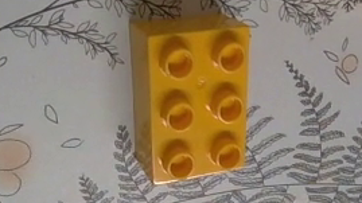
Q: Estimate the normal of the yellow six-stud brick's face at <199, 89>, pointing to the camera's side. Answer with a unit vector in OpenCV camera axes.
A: [0.34, 0.34, -0.88]
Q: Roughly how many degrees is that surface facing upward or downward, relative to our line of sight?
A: Downward by 20 degrees
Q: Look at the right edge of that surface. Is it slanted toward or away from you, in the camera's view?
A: Away from me
